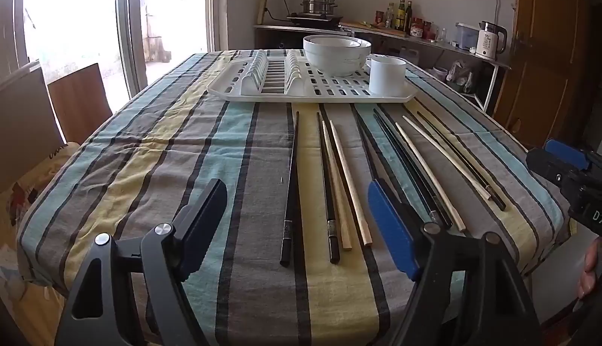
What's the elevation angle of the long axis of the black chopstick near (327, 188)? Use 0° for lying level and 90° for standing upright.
1°.

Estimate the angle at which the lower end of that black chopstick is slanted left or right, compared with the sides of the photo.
Right by 6°.

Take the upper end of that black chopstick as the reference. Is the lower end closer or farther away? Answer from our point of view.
Closer.

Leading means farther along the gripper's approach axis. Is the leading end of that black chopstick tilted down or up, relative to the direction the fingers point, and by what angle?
Up by 12°.

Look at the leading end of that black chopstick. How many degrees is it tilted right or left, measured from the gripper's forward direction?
Right by 2°.

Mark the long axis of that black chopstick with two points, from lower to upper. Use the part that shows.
(335, 263) and (318, 111)

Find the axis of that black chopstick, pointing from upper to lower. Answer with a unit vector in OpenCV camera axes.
x=-0.01, y=0.65, z=-0.76

